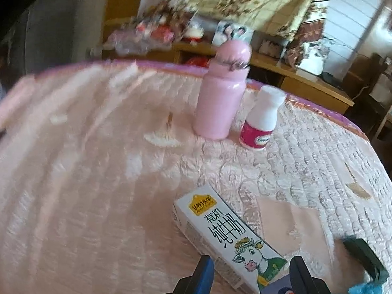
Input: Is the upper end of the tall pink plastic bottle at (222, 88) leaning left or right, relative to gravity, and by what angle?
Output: 3° right
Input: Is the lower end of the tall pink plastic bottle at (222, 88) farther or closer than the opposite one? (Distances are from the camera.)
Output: farther
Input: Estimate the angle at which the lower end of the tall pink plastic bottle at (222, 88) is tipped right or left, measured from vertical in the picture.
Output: 19° left
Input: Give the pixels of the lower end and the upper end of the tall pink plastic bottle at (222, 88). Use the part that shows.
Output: (207, 138) and (240, 40)
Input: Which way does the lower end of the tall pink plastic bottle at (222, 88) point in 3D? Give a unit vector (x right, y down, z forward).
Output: (-0.17, 0.80, 0.58)
